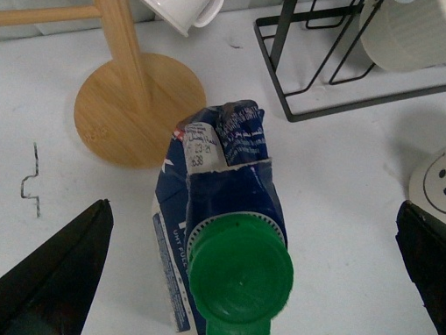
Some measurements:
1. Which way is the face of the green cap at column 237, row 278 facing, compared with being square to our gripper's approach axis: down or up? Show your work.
Normal (right, down, forward): [0.03, 0.13, -0.99]
Fingers: [-0.02, -0.59, 0.81]
Result: Up
